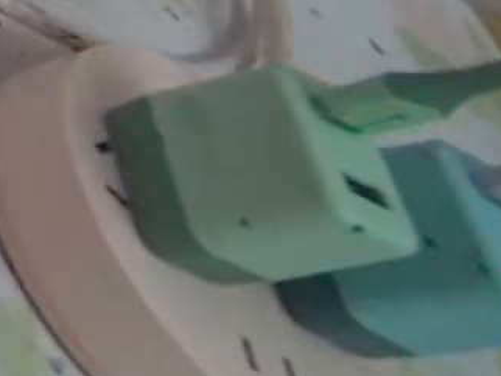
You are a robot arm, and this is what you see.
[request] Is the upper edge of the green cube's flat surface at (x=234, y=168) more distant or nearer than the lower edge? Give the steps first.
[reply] Normal (right, down, forward): [-0.54, -0.25, -0.80]
Result: More distant
